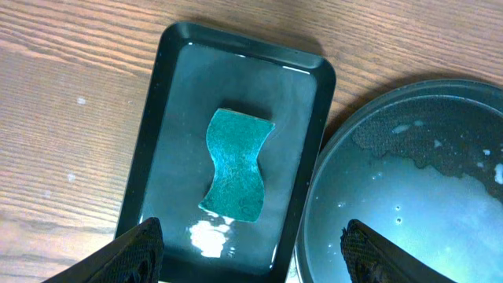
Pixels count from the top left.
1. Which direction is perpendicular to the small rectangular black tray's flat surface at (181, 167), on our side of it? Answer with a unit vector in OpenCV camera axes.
(0.03, 0.03, -1.00)
